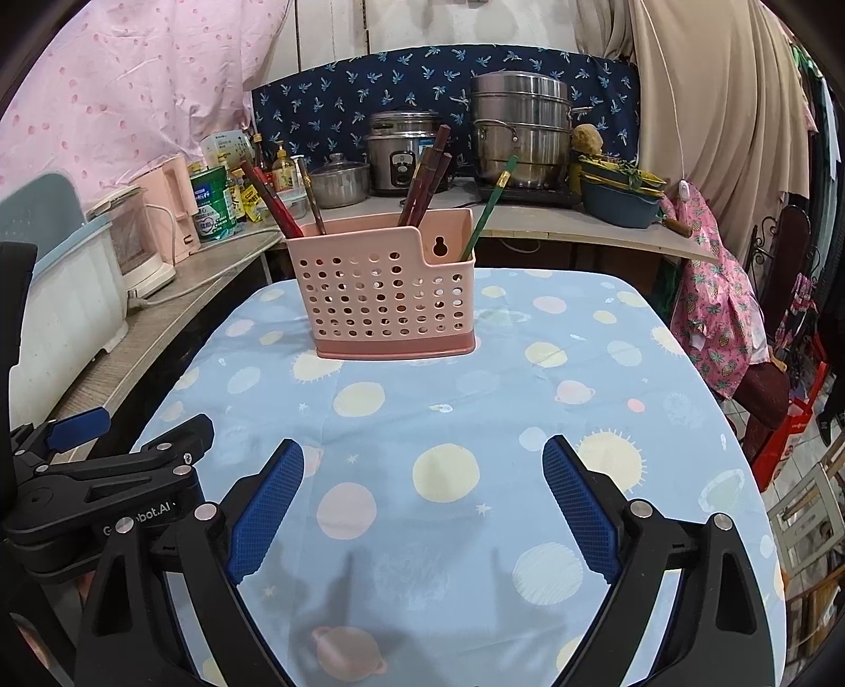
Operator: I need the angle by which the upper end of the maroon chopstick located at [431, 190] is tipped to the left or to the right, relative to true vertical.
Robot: Right by 29 degrees.
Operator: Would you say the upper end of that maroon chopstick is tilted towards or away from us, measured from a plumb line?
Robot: Towards.
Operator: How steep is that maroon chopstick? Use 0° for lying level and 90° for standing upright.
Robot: 60 degrees.
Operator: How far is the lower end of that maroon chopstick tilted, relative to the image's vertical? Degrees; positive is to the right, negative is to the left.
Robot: -27
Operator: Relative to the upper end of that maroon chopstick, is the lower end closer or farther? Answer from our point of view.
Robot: Farther.
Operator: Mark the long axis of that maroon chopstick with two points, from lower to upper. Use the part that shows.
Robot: [412, 226] and [450, 154]
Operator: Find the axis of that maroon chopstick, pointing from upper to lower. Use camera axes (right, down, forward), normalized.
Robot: [-0.41, 0.62, 0.67]
